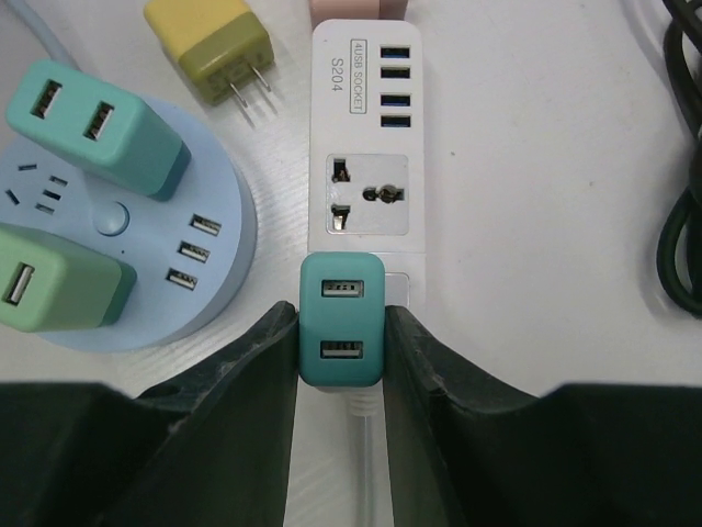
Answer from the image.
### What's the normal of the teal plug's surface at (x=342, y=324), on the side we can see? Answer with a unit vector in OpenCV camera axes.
(0.05, -0.07, -1.00)

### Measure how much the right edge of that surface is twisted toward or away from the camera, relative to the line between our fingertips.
2 deg away

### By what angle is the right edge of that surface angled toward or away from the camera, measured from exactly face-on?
2 deg away

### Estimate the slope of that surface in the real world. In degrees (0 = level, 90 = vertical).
1 deg

